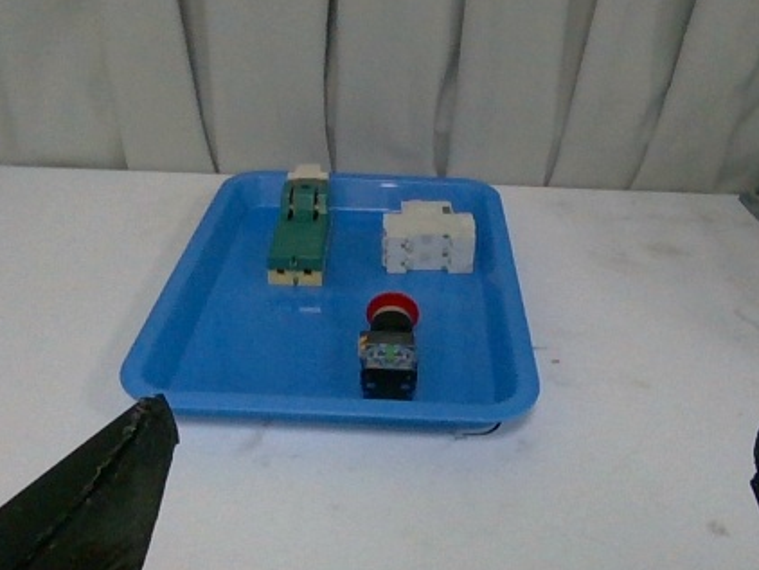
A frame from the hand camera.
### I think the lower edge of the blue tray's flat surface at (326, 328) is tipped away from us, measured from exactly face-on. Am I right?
No.

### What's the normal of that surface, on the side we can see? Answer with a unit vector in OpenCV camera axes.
[0.02, -0.82, -0.57]

